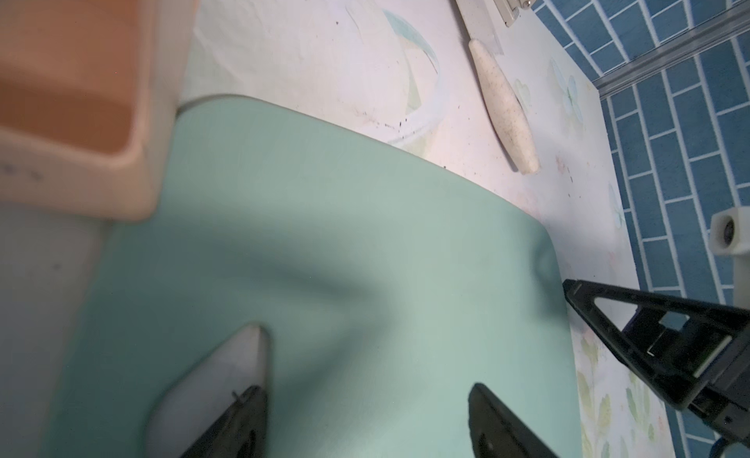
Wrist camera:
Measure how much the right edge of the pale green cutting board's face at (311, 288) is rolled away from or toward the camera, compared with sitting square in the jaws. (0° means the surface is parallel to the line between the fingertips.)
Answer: away from the camera by 34°
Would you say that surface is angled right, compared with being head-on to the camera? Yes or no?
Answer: yes
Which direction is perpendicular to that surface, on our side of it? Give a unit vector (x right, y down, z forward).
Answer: (0.58, -0.19, -0.79)
